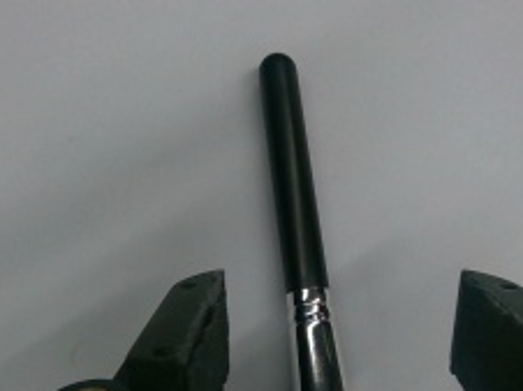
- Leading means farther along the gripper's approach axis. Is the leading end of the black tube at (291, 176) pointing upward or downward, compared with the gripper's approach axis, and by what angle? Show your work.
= Ends: upper (273, 54); lower (307, 288)
Axis, lower to upper (right, down, forward): [-0.11, -0.91, 0.39]
Fingers: [0.07, -0.14, 0.99]
Result: Upward by 59°.
